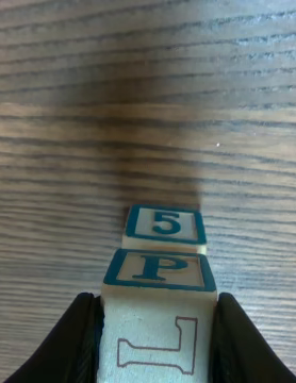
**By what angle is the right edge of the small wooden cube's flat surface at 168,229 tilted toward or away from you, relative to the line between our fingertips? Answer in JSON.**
{"direction": "away", "degrees": 5}

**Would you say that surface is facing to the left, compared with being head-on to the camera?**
No

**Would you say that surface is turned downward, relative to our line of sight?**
No

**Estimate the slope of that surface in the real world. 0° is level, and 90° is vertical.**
90°

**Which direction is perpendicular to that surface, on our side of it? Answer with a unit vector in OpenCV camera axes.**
(0.10, -0.93, -0.36)

